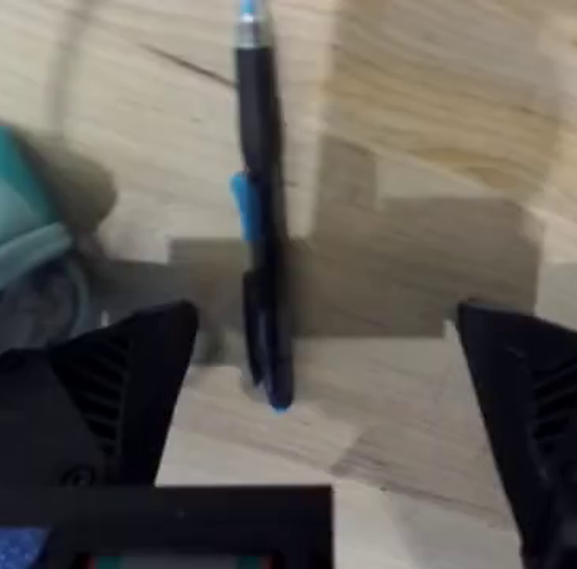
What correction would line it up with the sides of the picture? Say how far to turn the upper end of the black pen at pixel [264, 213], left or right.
turn it 2° right
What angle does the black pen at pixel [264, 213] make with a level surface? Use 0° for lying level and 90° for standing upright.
0°
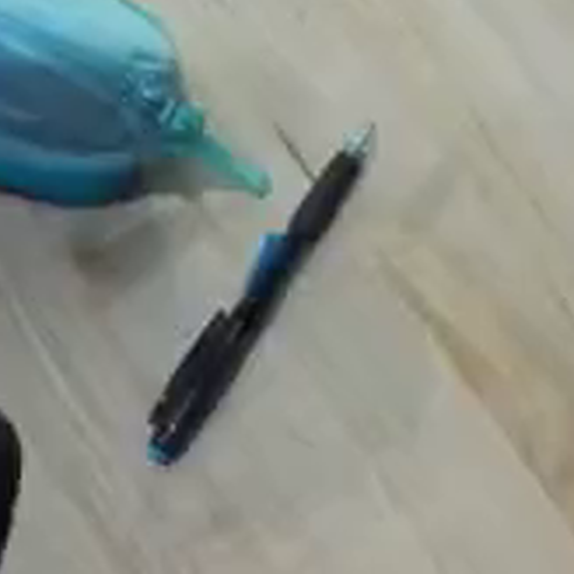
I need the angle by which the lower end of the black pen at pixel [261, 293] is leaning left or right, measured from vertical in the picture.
34° left
